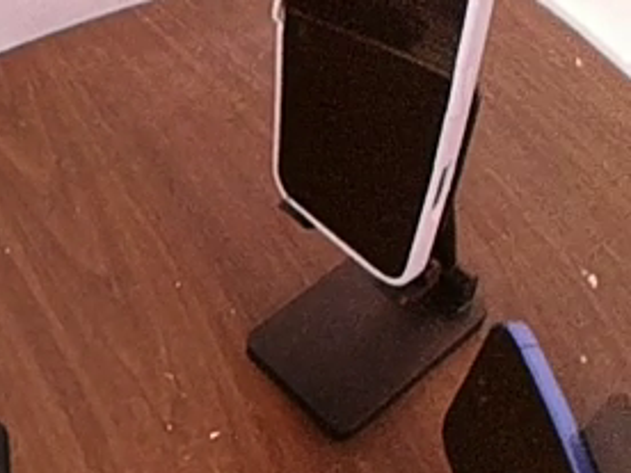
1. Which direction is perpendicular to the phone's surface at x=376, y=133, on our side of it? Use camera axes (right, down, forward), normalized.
[-0.70, 0.40, -0.59]
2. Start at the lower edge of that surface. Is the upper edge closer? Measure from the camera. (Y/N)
Y
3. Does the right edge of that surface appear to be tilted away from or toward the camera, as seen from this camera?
toward
